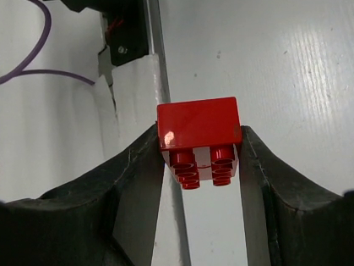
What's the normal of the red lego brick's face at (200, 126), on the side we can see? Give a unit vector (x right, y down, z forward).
(-0.12, -0.30, -0.95)
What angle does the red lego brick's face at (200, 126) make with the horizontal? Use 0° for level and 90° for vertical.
38 deg
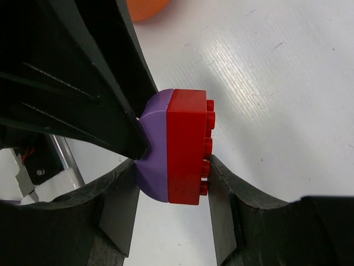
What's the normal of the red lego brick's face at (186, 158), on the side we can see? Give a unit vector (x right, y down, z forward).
(-0.08, 0.48, -0.87)
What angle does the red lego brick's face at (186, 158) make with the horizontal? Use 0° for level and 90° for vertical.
32 deg
